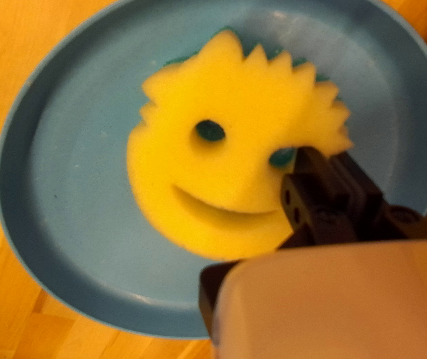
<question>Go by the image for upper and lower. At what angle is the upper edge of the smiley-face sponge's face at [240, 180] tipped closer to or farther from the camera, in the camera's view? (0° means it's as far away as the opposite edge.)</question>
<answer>Closer by 24 degrees</answer>
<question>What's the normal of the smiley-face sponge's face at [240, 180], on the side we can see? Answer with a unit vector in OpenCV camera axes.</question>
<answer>[-0.02, 0.40, -0.92]</answer>
